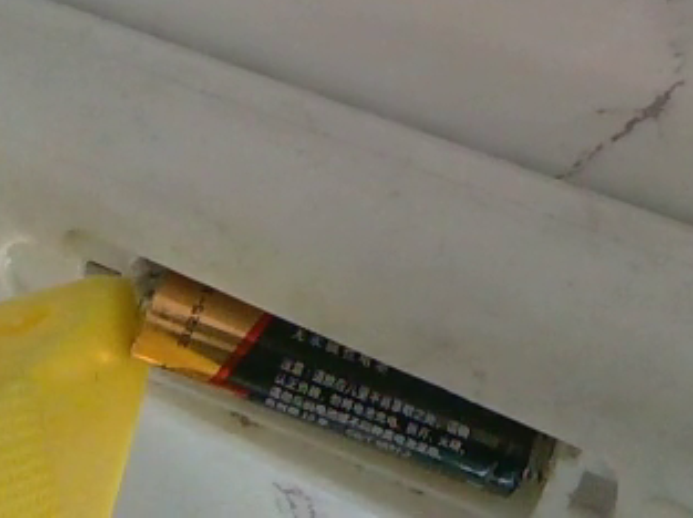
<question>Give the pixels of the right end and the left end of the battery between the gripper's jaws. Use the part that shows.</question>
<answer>(x=544, y=474) and (x=126, y=299)</answer>
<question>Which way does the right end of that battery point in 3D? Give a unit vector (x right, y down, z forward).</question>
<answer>[0.92, 0.38, -0.07]</answer>
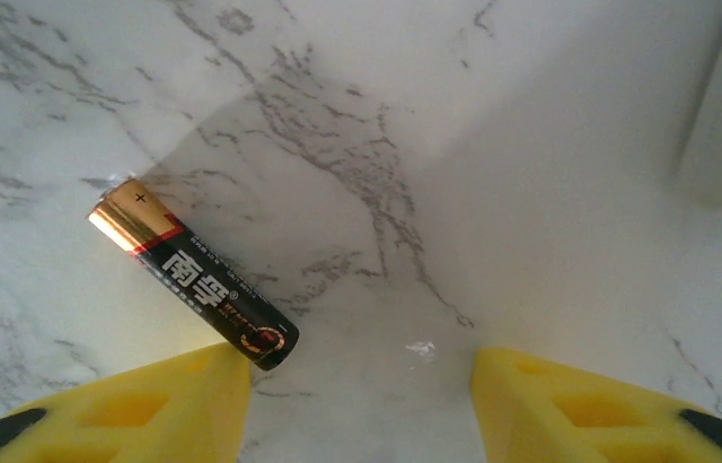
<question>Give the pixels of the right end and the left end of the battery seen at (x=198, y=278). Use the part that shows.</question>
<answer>(x=285, y=357) and (x=105, y=193)</answer>
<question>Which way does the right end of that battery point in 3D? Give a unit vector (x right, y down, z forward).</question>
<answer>[0.68, 0.69, 0.24]</answer>
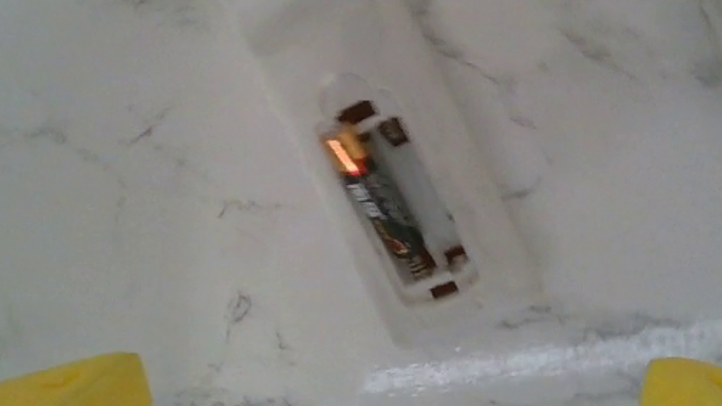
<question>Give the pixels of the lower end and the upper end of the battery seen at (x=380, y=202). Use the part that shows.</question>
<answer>(x=428, y=277) and (x=333, y=129)</answer>
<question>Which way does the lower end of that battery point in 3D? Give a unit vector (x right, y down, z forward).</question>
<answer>[0.54, 0.82, 0.19]</answer>
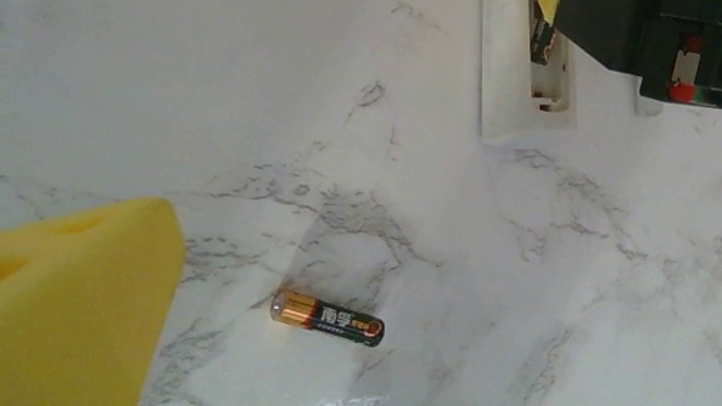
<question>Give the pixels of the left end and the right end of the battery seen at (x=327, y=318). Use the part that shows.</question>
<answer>(x=271, y=301) and (x=383, y=334)</answer>
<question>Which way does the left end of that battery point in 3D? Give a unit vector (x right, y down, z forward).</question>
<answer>[-0.82, -0.35, -0.44]</answer>
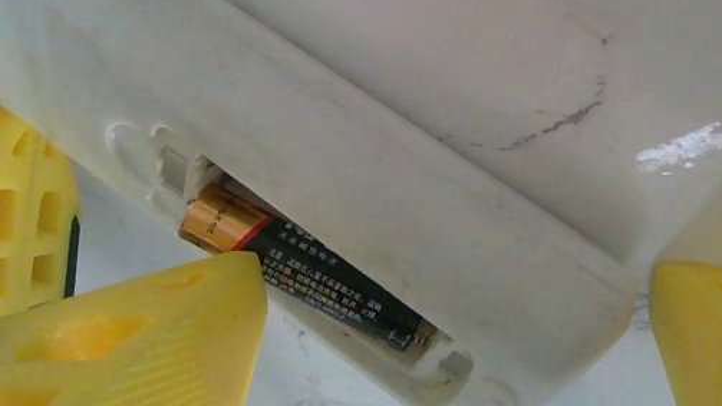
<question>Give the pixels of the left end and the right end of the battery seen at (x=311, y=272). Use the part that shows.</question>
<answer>(x=194, y=199) and (x=429, y=343)</answer>
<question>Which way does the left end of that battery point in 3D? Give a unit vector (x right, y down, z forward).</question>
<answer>[-0.85, -0.52, 0.08]</answer>
